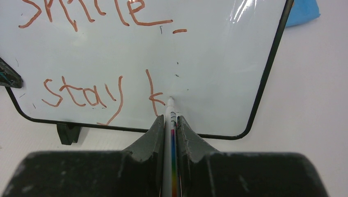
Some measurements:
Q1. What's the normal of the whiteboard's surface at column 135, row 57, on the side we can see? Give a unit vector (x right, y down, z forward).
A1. x=-0.08, y=0.53, z=-0.85

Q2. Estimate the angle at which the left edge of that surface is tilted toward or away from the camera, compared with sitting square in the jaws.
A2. 5° away

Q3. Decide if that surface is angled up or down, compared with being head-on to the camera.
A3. down

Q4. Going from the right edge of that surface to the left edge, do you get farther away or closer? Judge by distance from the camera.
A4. farther away

